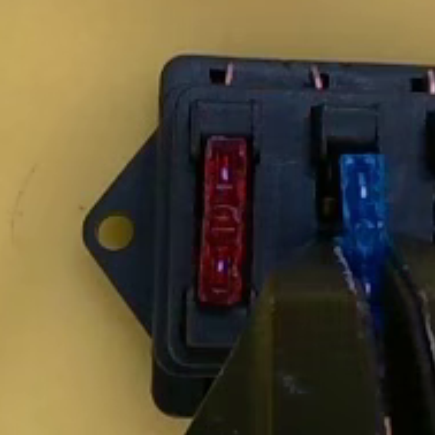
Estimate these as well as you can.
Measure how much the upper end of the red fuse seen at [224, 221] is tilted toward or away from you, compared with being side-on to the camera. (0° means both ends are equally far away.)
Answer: 4 degrees away
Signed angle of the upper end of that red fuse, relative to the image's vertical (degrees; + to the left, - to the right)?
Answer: -2
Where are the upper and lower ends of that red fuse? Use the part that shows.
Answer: [226, 136] and [222, 306]
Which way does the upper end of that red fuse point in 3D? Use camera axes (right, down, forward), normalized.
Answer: (0.03, -1.00, 0.07)
